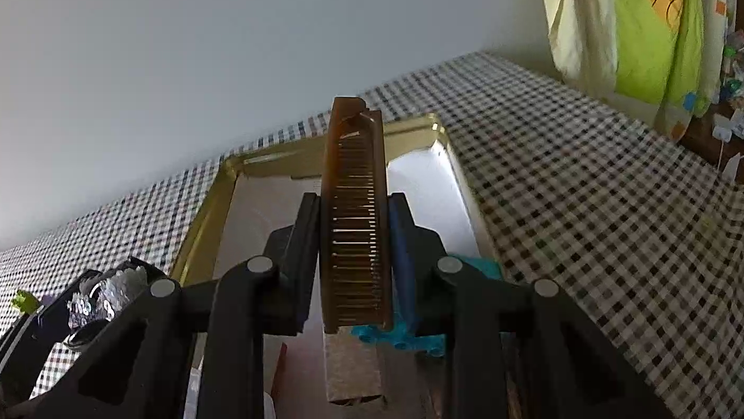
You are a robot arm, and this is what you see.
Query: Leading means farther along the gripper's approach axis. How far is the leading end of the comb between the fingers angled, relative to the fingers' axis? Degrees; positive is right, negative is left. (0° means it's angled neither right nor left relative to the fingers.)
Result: 0
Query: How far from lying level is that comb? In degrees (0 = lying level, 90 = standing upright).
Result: 21°
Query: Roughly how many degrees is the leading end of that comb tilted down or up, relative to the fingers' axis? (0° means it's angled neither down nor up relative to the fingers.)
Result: Up by 37°
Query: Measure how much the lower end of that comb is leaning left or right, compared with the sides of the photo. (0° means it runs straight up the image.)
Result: 0°
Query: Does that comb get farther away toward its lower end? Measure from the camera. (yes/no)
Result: No
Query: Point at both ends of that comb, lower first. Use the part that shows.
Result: column 355, row 333 and column 354, row 97
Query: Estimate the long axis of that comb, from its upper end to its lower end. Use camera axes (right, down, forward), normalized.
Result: x=0.03, y=0.92, z=-0.38
